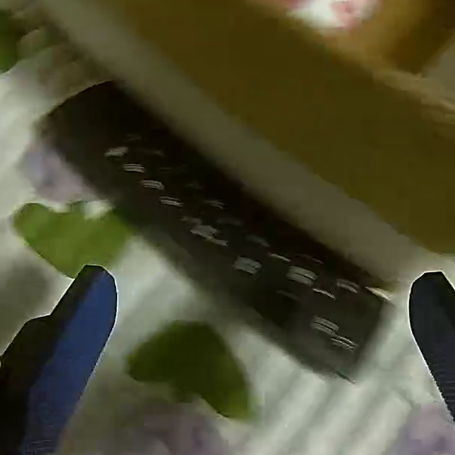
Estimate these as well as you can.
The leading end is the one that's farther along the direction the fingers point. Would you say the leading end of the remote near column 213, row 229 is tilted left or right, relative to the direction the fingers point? left
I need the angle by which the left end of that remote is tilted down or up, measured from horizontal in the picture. up by 39°
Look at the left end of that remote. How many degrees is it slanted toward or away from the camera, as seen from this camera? away by 8°
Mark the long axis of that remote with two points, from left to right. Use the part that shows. column 60, row 99 and column 374, row 350
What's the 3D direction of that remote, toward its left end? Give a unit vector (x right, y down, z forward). (-0.78, -0.62, 0.10)
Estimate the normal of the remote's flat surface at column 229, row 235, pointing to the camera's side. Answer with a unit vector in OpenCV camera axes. (0.09, -0.25, -0.96)
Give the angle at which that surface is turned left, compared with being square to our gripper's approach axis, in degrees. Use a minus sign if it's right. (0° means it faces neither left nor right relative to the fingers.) -11
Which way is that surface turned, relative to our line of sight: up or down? up
